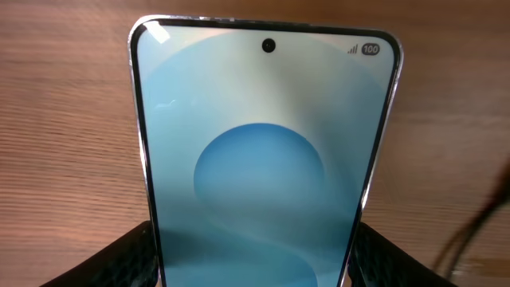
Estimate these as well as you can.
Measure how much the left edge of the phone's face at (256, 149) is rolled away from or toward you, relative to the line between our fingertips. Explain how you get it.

Normal (right, down, forward): x=0.05, y=0.37, z=-0.93
Line between the fingertips: x=1.00, y=0.01, z=0.00
Result: Toward me by 3 deg.

